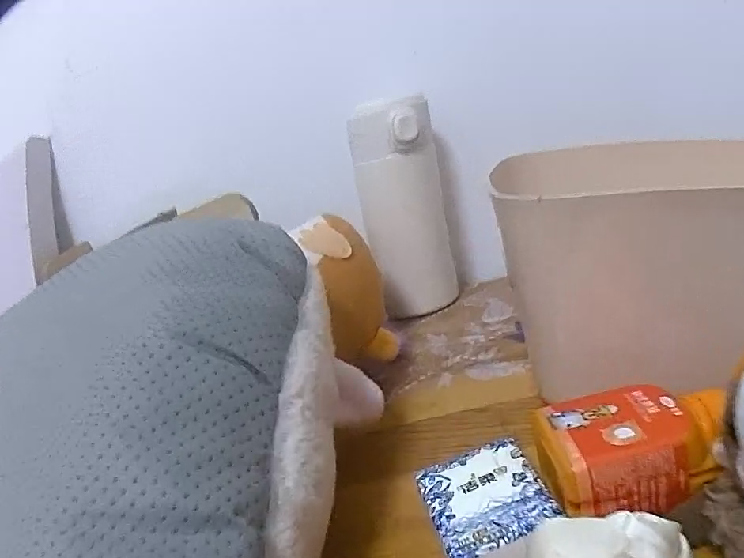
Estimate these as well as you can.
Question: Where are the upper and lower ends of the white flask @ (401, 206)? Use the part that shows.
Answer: (381, 99) and (426, 313)

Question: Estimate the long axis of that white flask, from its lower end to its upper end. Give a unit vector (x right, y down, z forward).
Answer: [-0.28, -0.92, -0.29]

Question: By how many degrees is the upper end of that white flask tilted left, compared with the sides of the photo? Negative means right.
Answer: 12

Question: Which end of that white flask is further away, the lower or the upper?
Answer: The lower end

